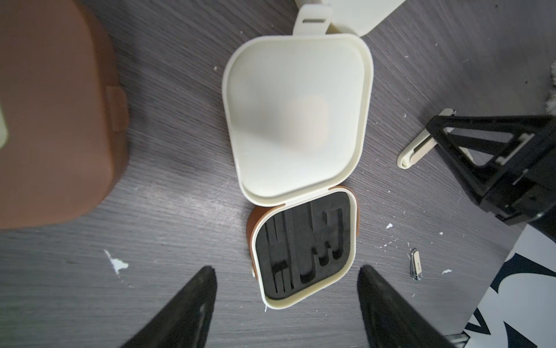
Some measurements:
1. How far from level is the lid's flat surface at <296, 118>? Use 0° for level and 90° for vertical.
10°
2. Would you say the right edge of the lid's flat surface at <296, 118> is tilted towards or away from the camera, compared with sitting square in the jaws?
Away
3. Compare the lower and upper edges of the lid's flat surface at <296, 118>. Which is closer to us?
Upper
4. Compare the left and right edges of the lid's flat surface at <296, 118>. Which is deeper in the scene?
Right
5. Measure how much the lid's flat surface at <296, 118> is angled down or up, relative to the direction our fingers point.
2° down
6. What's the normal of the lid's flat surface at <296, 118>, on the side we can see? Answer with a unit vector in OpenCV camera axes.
(0.34, 0.47, -0.82)
